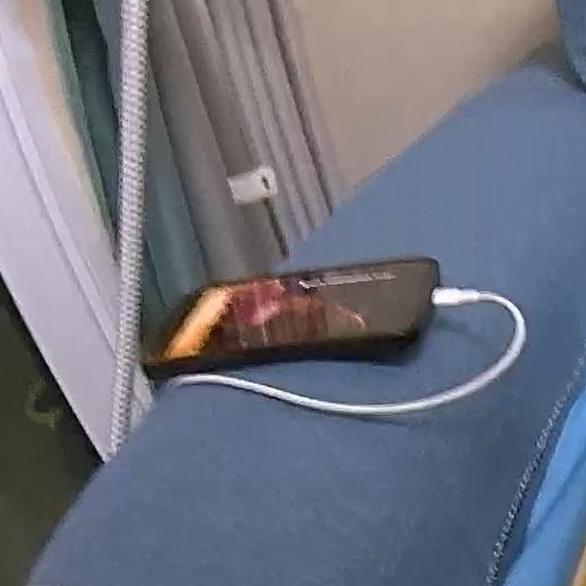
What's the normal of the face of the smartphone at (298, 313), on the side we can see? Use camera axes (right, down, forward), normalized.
(-0.27, -0.84, -0.47)

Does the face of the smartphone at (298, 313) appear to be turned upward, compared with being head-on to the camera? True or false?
True.

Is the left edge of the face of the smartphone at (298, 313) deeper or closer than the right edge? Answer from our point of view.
Deeper.

